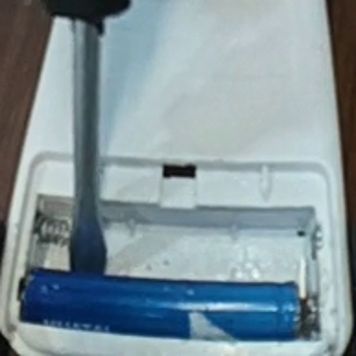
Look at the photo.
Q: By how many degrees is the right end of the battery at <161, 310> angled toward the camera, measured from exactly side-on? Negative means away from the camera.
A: 5
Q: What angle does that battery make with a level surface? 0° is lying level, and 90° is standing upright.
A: 23°
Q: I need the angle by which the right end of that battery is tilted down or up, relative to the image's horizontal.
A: 4° down
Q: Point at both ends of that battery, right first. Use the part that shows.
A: <302, 313> and <21, 295>
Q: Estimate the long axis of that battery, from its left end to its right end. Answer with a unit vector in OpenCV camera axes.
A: x=1.00, y=0.05, z=-0.06
